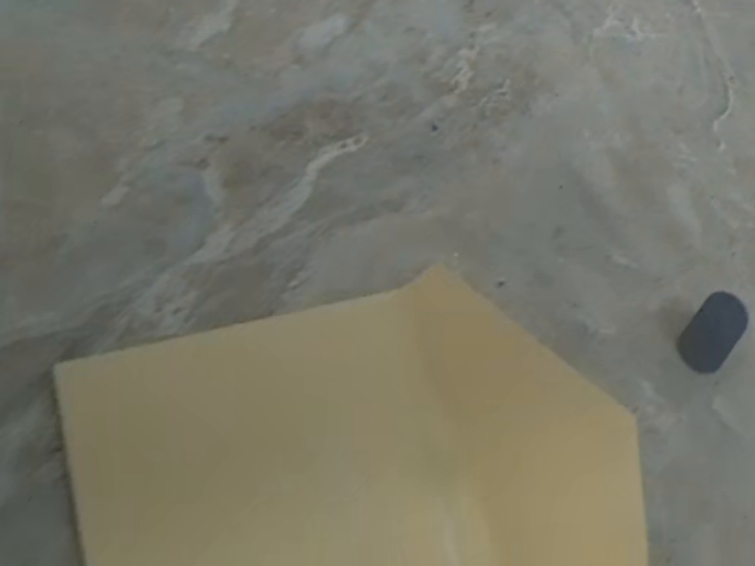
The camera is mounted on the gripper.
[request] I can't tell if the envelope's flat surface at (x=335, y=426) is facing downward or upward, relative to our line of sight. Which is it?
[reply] up
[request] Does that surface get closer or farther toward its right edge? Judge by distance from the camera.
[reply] farther
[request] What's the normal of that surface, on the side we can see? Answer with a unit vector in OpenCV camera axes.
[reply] x=0.34, y=-0.63, z=-0.70
